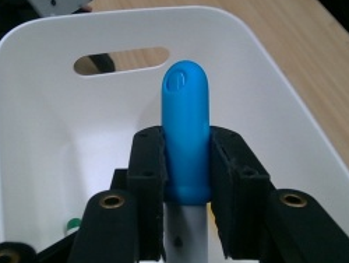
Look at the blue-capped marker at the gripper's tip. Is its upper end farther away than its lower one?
Yes.
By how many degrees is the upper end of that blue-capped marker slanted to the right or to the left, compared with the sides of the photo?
Left by 1 degree.
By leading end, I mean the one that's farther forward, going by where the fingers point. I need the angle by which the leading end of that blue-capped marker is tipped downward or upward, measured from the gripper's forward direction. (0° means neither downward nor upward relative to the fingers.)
Up by 59 degrees.
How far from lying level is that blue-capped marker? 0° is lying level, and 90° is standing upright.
18 degrees.
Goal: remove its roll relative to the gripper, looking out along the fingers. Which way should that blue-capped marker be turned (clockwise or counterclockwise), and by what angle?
0 degrees.
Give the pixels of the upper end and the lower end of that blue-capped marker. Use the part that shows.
(184, 60) and (187, 204)
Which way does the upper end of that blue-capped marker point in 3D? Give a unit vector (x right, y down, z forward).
[-0.01, -0.97, 0.23]
